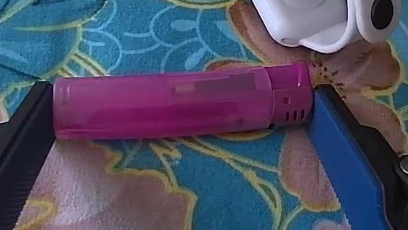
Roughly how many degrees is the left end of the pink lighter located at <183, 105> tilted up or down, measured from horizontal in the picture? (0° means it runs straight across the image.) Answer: 6 degrees down
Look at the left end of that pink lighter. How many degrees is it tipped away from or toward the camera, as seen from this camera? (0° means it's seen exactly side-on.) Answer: 3 degrees toward
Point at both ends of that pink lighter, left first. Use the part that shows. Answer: <53, 114> and <312, 87>
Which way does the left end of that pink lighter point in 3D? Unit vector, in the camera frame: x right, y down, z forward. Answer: (-0.99, 0.12, -0.09)
